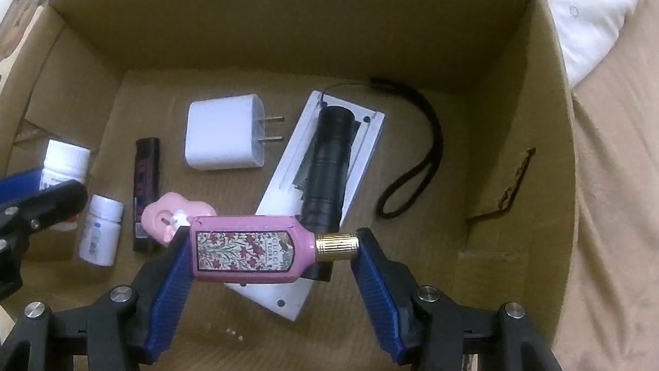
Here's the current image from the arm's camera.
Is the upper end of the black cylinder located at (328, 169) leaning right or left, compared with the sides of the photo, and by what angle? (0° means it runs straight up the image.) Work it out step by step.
Ends: upper (338, 106); lower (317, 233)
Result: Right by 9°.
